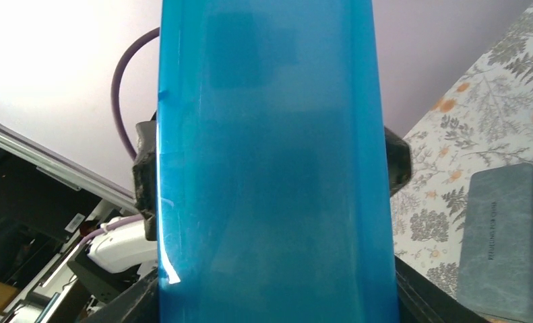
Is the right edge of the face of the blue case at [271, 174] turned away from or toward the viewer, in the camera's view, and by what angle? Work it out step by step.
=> Normal (right, down, forward): [-0.04, -0.16, -0.99]
Result: 1° toward
